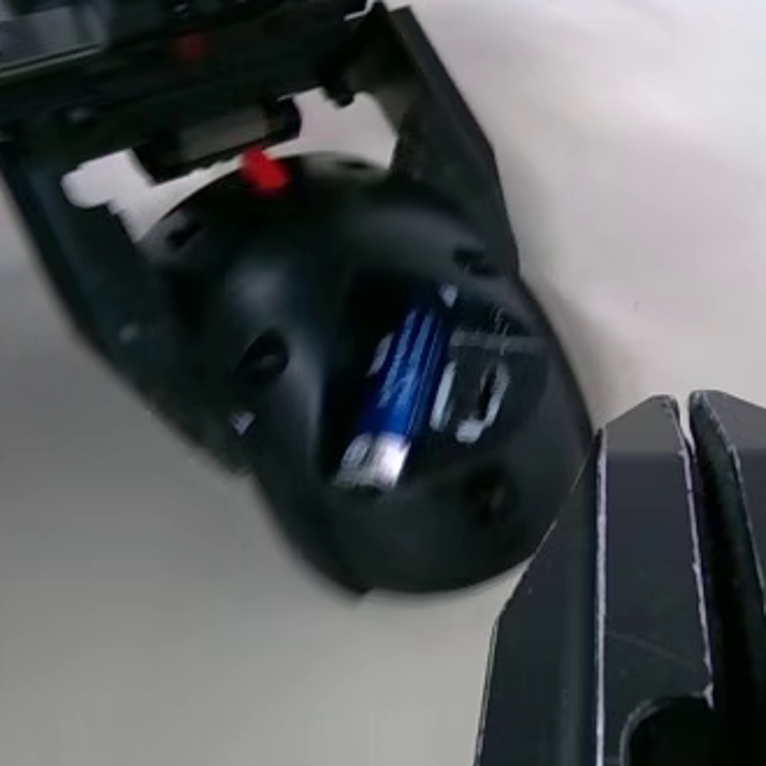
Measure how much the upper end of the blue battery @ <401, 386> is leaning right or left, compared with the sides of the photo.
20 degrees right
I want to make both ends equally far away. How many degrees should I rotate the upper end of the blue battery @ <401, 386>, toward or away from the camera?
turn it 25 degrees toward the camera
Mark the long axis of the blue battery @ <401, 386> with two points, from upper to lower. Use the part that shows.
<439, 285> and <363, 490>
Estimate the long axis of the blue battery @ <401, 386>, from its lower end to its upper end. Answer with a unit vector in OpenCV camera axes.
x=0.32, y=-0.85, z=0.41
